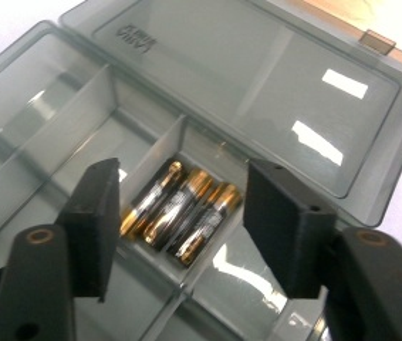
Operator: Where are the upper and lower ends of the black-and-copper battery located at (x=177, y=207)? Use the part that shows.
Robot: (x=207, y=173) and (x=146, y=242)
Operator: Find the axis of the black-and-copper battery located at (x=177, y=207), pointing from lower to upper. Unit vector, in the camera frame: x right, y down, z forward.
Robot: [0.63, -0.71, 0.33]
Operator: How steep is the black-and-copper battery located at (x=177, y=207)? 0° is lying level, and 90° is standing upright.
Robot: 1 deg.
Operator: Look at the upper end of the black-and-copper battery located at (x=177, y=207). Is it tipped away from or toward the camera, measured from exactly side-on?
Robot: Away from the camera.
